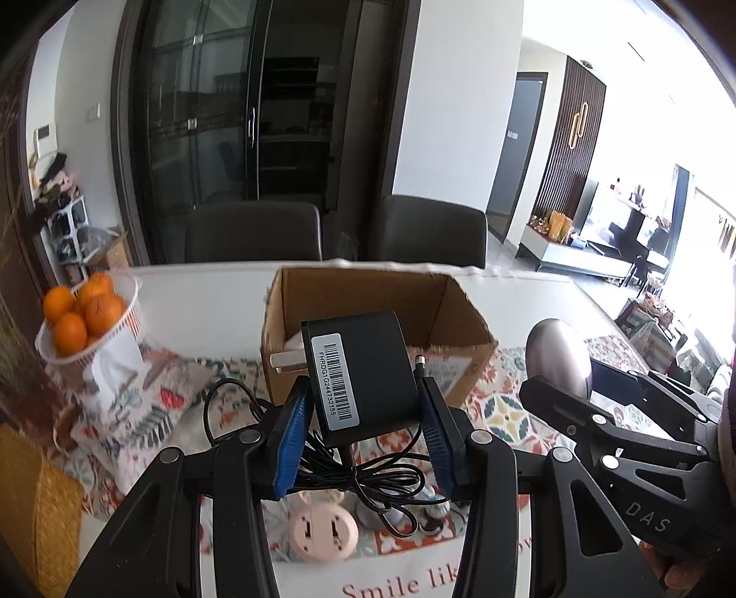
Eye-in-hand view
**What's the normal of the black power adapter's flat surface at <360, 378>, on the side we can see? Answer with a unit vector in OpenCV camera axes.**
(0.17, -0.44, -0.88)

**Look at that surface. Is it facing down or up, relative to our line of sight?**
up

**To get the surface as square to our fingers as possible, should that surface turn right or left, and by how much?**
turn it left by 11 deg

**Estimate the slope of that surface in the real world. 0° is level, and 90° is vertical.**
26 deg

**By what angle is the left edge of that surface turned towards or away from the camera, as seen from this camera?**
towards by 9 deg

